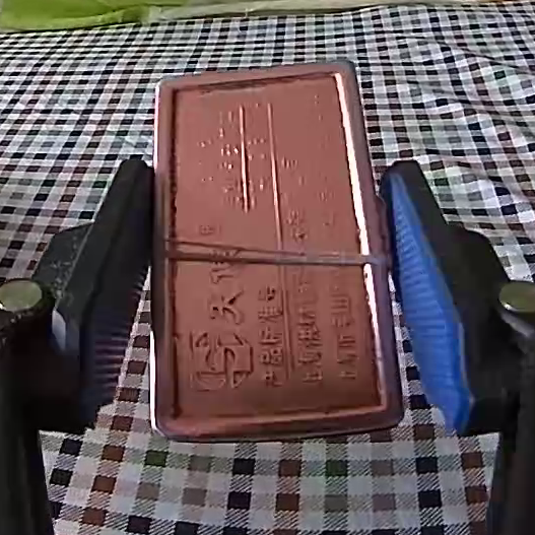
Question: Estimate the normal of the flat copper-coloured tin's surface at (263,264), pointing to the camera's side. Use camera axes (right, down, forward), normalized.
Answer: [-0.07, -0.28, -0.96]

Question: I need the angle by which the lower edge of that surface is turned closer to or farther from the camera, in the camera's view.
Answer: closer to the camera by 17°

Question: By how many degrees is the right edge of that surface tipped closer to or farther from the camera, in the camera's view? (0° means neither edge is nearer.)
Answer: closer to the camera by 5°

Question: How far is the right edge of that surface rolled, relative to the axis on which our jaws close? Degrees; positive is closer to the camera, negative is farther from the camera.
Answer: 4

